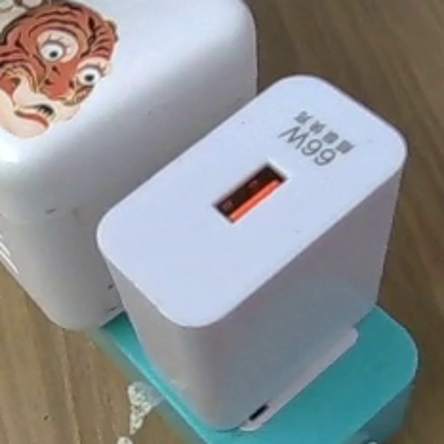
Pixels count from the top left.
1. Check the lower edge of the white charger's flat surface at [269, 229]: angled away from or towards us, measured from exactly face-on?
towards
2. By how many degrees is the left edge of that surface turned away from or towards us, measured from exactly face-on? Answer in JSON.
{"direction": "away", "degrees": 2}
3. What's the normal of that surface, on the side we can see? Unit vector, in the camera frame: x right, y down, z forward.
(-0.09, -0.54, -0.84)
